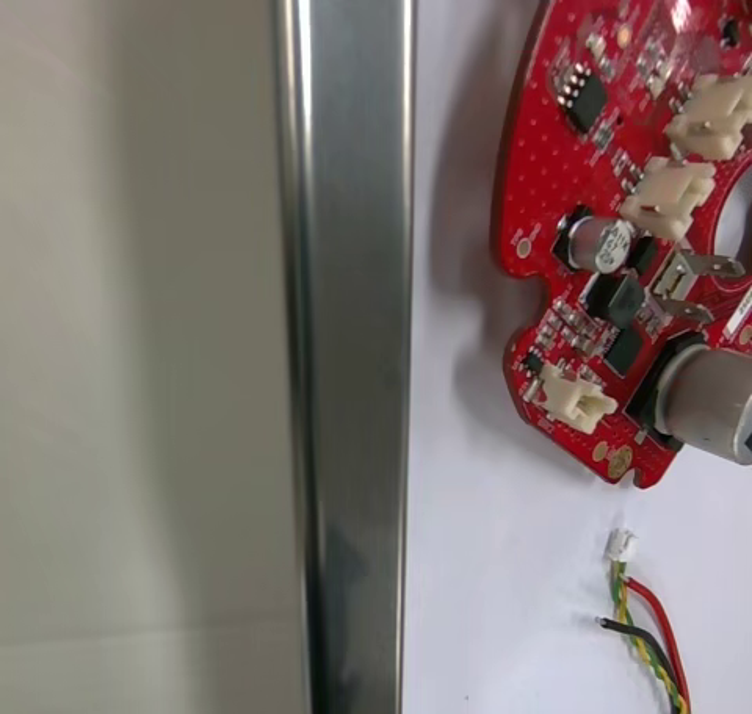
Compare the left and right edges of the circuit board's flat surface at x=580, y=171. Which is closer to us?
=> Left.
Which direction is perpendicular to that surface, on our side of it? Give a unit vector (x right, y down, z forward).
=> [0.33, 0.15, -0.93]
